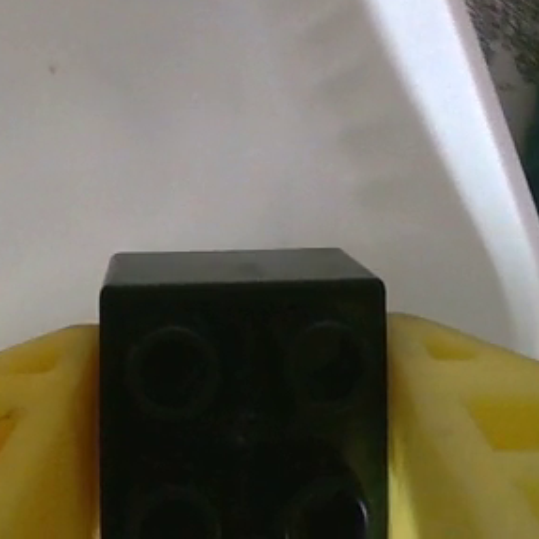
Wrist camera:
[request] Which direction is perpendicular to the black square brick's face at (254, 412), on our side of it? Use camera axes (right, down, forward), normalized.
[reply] [0.13, 0.17, -0.98]
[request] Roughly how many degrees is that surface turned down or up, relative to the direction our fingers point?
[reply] 30° up.
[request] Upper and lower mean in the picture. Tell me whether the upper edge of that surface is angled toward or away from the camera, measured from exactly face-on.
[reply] Toward.
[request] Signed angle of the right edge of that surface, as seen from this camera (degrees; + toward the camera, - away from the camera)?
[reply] -7
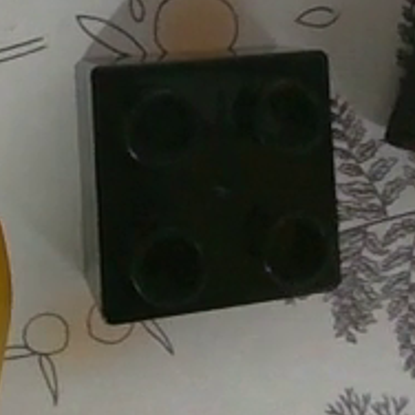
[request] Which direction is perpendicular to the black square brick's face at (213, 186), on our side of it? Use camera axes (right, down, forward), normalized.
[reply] [0.22, 0.21, -0.95]
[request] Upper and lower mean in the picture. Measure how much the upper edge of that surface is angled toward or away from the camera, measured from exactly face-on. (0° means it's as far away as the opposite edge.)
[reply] 11° toward.
